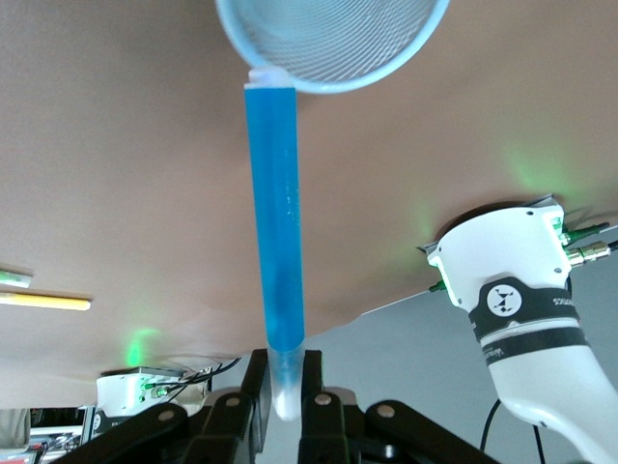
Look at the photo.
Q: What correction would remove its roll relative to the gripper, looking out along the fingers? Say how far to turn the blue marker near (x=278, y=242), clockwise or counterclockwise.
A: Turn it 1° clockwise
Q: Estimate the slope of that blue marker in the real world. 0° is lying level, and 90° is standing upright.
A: 34°
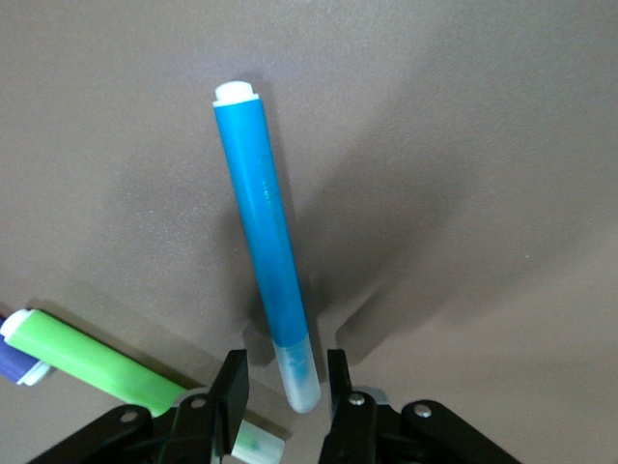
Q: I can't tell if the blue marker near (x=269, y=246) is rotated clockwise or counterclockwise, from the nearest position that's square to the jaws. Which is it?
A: Counterclockwise
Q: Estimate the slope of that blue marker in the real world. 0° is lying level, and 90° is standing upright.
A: 1°
